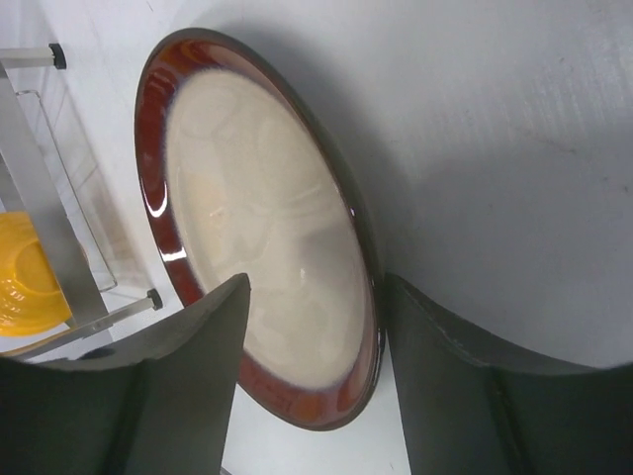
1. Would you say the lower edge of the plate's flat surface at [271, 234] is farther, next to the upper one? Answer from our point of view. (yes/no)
Yes
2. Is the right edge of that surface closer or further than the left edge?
Closer
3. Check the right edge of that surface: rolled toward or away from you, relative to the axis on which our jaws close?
Toward
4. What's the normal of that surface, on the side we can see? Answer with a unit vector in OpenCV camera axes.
[-0.71, 0.32, -0.62]
